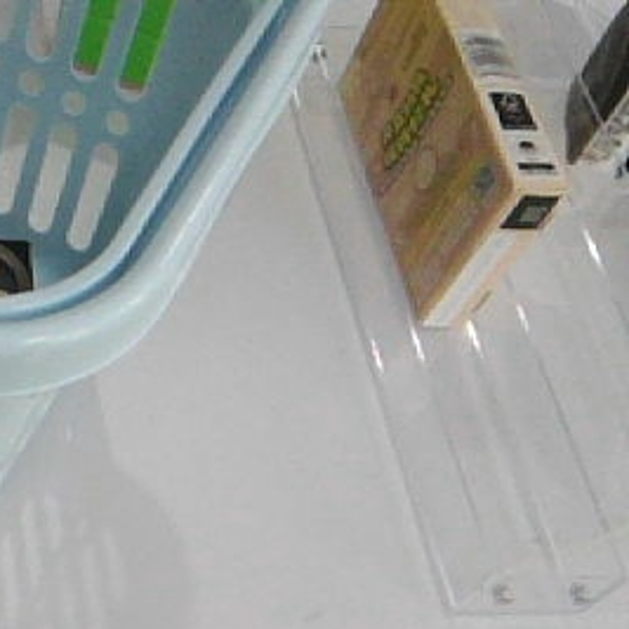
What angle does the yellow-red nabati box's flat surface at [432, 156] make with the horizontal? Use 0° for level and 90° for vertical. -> 89 degrees
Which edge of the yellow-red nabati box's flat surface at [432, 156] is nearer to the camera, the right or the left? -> Right
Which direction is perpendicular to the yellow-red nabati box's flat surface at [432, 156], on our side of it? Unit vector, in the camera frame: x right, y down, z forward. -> (-0.90, -0.04, -0.44)
